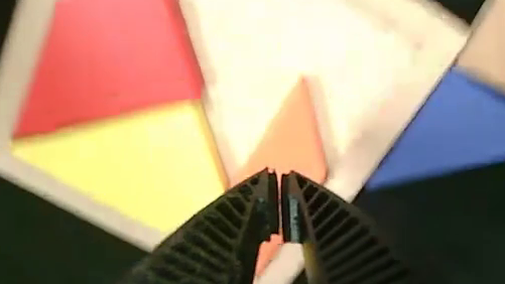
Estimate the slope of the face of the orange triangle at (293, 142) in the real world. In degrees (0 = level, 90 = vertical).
4 degrees
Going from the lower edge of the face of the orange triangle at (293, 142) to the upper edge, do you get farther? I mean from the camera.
no
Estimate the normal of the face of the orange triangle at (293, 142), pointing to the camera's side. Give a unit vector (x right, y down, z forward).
[-0.19, 0.36, -0.91]
